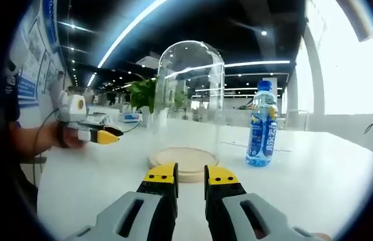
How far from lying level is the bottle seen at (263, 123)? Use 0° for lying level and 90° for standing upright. 90 deg
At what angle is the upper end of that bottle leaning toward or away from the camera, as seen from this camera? 4 deg toward
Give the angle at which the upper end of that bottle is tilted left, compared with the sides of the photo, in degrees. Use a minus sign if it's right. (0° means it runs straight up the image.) -5
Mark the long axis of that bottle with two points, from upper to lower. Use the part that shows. (264, 80) and (256, 166)
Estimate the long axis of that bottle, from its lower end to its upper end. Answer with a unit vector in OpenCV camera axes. x=0.07, y=-0.99, z=-0.08
